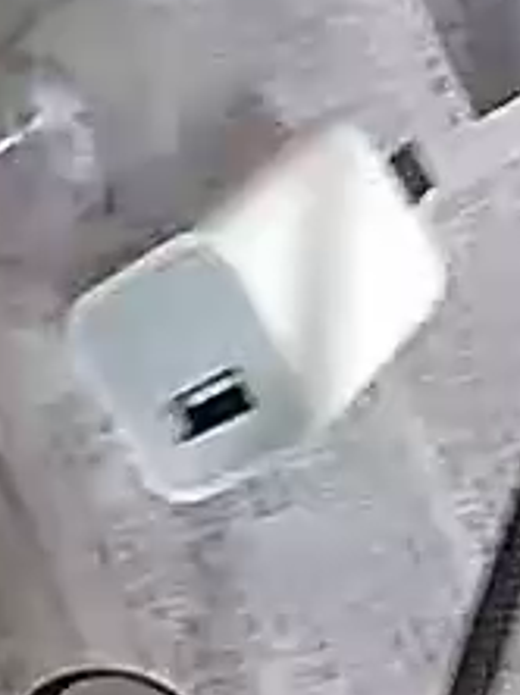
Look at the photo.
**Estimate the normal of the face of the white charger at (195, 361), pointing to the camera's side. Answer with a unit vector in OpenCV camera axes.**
x=-0.54, y=0.44, z=-0.72

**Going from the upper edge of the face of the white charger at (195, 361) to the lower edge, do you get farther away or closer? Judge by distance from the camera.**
farther away

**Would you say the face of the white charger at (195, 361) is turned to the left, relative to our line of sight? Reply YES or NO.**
YES

